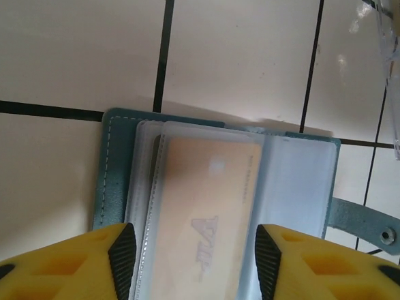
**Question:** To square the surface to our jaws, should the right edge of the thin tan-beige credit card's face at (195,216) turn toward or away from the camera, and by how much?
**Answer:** turn it 32° toward the camera

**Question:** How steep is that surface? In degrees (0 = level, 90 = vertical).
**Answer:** 1°

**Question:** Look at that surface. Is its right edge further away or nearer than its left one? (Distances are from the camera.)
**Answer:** further away

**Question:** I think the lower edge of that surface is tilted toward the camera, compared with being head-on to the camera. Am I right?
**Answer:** no

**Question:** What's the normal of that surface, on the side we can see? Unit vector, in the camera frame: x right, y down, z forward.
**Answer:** x=0.55, y=0.18, z=-0.82

